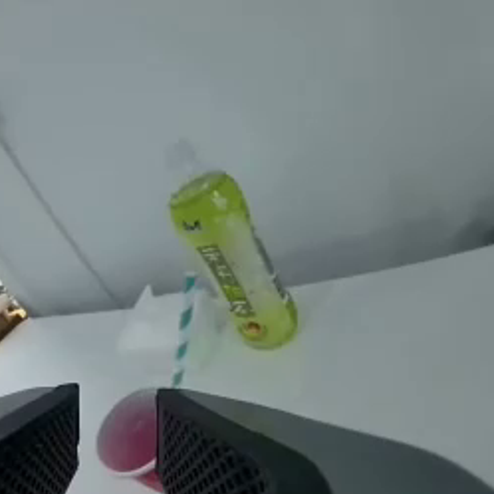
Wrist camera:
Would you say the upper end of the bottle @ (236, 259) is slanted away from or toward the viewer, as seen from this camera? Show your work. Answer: Ends: upper (189, 180); lower (281, 345)
Axis, lower to upper (right, down, forward): x=-0.42, y=-0.79, z=-0.45
Result: toward
